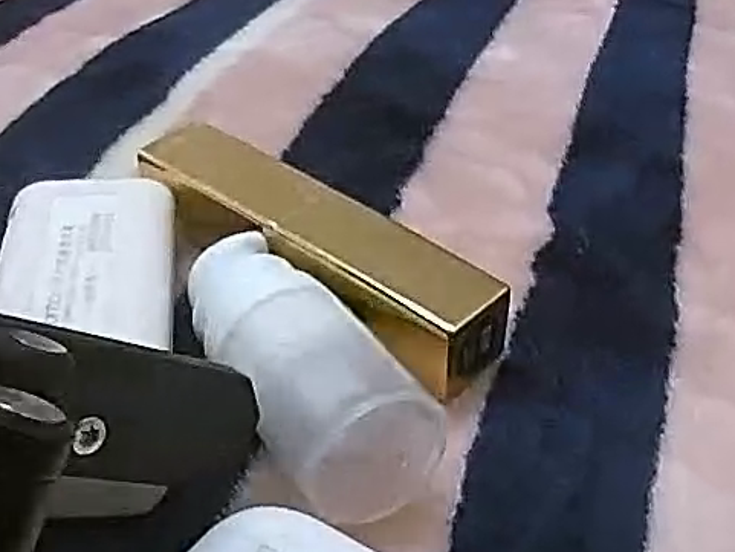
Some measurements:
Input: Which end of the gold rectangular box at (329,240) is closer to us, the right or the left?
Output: The right end.
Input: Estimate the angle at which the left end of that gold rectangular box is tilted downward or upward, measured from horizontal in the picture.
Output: 32 deg upward.
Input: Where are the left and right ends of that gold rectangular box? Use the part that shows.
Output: (151,134) and (502,353)
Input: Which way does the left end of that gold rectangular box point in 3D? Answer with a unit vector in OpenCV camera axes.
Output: (-0.71, -0.46, 0.53)
